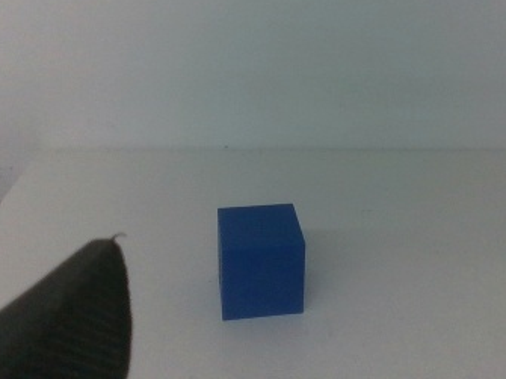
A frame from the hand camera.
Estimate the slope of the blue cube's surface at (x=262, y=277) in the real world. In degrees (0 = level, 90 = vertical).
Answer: 85 degrees
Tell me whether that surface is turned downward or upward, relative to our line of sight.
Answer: down
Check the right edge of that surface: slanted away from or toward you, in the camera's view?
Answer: away
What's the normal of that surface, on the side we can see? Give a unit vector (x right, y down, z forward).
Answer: x=0.12, y=0.55, z=-0.83
